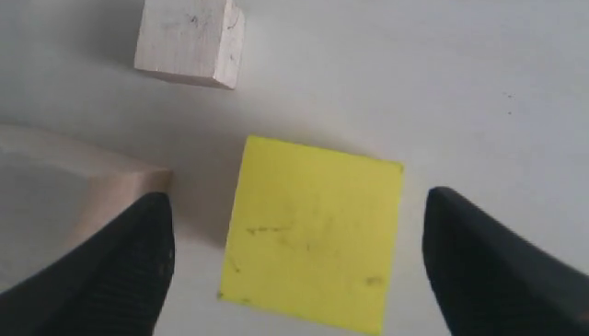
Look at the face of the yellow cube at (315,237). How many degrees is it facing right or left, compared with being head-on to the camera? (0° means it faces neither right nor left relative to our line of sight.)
Left by 3 deg
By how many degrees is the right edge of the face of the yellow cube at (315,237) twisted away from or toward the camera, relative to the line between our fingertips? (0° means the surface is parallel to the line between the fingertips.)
Toward by 7 deg
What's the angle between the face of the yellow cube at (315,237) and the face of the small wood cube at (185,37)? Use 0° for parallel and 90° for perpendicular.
2 deg
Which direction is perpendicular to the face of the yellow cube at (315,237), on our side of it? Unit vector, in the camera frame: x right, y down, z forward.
[-0.09, -0.01, -1.00]
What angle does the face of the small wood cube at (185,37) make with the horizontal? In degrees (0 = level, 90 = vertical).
1 deg
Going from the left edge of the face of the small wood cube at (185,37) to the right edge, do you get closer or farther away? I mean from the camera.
Closer
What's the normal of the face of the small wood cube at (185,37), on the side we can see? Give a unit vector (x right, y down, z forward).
[-0.13, 0.01, -0.99]
